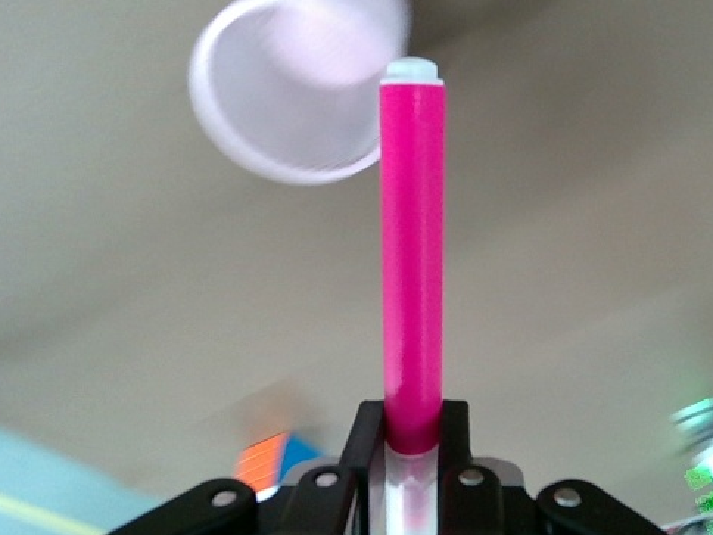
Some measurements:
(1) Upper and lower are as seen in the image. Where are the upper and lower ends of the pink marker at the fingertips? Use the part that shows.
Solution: [413, 58] and [413, 454]
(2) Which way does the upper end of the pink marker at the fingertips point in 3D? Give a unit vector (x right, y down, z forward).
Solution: [-0.04, -0.92, -0.38]
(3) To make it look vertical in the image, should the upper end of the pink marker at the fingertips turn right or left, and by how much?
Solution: 0 degrees
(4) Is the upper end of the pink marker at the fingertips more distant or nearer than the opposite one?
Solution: nearer
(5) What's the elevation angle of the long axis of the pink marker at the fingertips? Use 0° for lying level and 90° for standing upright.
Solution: 22 degrees
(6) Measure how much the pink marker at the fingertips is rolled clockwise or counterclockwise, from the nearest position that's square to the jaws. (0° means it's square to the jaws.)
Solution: clockwise by 2 degrees
